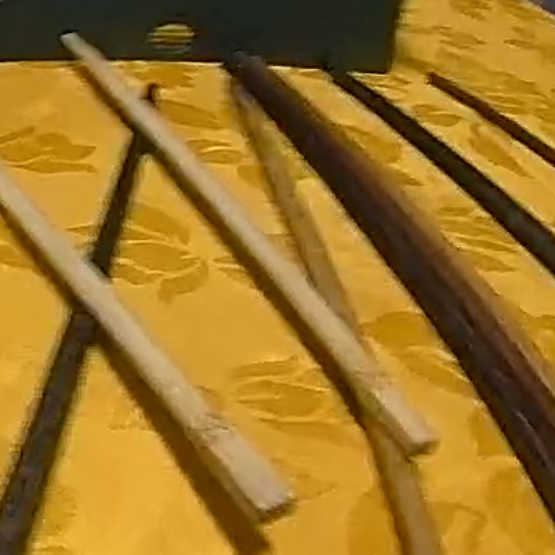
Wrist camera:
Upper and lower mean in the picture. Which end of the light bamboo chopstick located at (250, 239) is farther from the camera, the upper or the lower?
upper
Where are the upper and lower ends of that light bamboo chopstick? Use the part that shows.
(61, 37) and (418, 458)
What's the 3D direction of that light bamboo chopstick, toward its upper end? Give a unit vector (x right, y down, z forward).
[-0.49, -0.59, 0.64]
